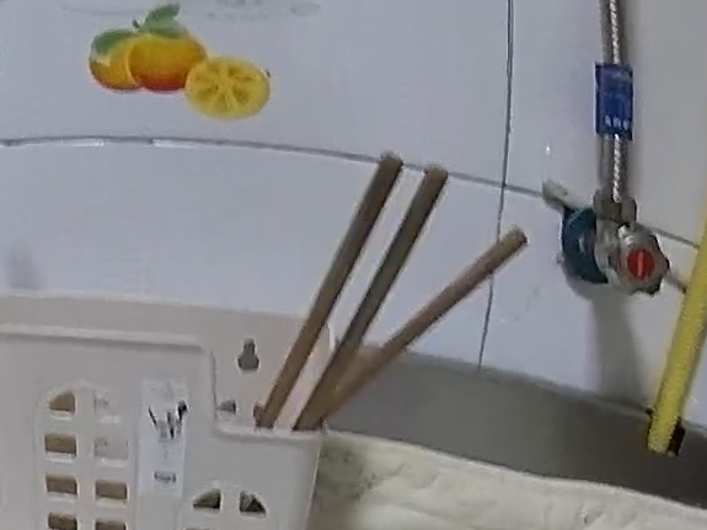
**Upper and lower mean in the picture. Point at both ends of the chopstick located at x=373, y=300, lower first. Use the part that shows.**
x=301, y=431 and x=441, y=169

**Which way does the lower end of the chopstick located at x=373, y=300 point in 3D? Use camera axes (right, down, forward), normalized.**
(-0.39, 0.77, 0.51)

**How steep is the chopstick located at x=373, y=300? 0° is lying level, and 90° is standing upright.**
61°

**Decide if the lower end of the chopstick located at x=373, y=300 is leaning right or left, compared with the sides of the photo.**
Left

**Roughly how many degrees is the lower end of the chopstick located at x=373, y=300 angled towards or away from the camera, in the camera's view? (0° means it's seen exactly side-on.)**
Away from the camera by 33°

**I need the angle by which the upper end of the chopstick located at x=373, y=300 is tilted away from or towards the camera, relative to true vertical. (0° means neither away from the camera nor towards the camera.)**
Towards the camera by 24°

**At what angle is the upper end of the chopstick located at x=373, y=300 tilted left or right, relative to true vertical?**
Right by 19°

